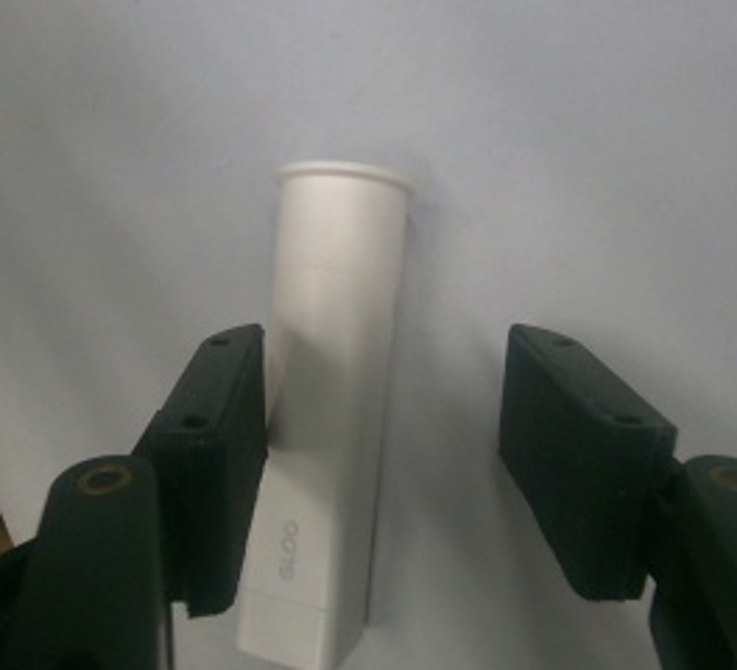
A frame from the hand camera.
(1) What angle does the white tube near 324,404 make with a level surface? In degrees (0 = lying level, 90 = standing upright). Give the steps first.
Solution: Ends: upper 345,163; lower 302,667
Axis, lower to upper (right, down, forward): (0.09, -1.00, 0.00)
Up: (-0.24, -0.07, -0.97)
Result: 3 deg
